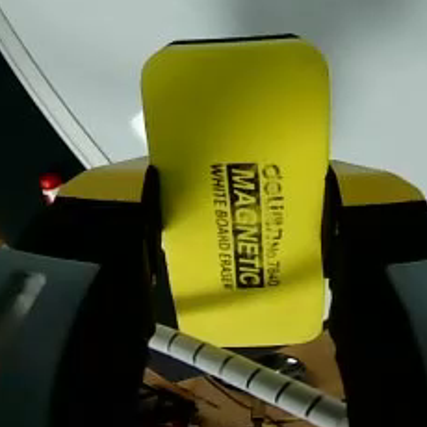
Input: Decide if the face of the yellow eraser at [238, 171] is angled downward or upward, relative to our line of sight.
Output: Down
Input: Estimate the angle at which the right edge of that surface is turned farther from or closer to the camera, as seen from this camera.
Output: 2 degrees closer
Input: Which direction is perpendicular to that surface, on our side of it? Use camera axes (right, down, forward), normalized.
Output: x=-0.10, y=0.48, z=-0.87
